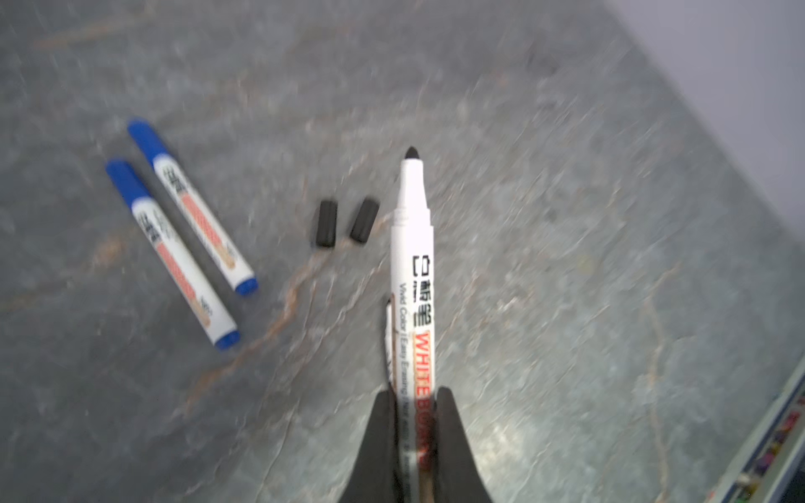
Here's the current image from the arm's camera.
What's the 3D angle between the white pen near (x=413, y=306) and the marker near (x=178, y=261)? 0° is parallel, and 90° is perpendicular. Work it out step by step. Ends: upper (x=410, y=146); lower (x=418, y=502)
Axis, lower to upper (right, down, forward): [-0.02, -1.00, 0.02]
Other ends: upper (x=112, y=160); lower (x=232, y=345)
Other axis, lower to upper: [-0.63, -0.76, 0.13]
Result: 39 degrees
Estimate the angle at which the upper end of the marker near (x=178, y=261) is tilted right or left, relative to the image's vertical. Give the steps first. Ends: upper (x=112, y=160); lower (x=232, y=345)
Result: 33 degrees left
